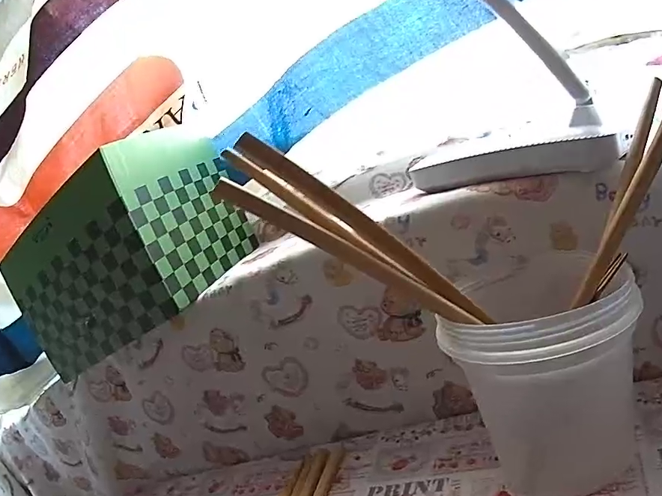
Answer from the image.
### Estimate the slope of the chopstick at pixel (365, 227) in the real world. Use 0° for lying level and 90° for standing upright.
58 degrees

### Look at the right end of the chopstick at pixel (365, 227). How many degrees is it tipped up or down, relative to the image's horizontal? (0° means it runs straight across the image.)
down by 37 degrees

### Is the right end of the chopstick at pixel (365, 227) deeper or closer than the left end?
deeper

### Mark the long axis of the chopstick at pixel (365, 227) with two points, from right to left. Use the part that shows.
(489, 324) and (238, 139)

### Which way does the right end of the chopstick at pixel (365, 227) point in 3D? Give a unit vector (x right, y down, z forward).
[0.79, 0.56, 0.25]

